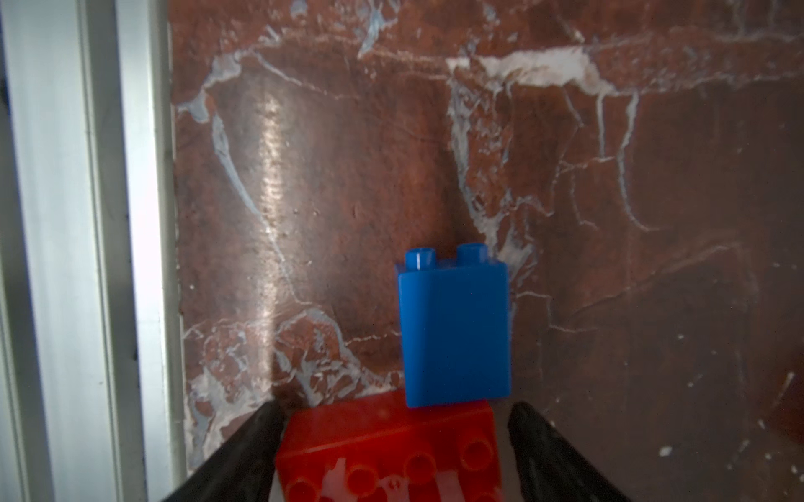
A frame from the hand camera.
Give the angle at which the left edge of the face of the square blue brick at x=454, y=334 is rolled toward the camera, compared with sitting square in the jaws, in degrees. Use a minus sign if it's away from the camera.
3
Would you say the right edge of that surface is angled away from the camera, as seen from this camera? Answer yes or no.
yes
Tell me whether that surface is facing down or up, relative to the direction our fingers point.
up
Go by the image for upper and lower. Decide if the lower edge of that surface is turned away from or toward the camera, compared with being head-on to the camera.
away from the camera
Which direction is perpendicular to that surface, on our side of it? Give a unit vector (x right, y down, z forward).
[0.10, 0.10, -0.99]
